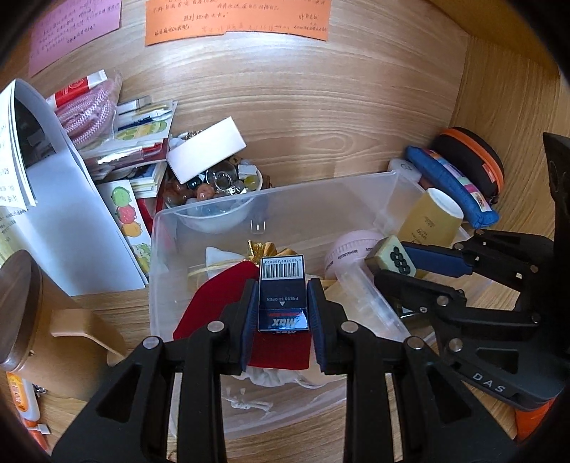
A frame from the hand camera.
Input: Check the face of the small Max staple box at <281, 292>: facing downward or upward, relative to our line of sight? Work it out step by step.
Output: Normal (right, down, forward): [-0.11, -0.60, -0.79]
Result: up
